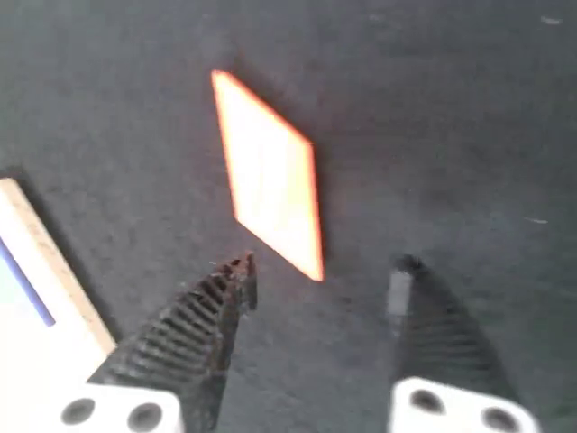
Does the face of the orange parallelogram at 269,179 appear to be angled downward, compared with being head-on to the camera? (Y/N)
Y
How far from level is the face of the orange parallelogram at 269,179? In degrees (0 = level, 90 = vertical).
4°
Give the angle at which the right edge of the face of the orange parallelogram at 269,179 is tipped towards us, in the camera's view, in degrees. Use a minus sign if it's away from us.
11
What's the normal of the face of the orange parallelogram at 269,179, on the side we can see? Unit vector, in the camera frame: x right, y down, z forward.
(-0.14, 0.39, -0.91)
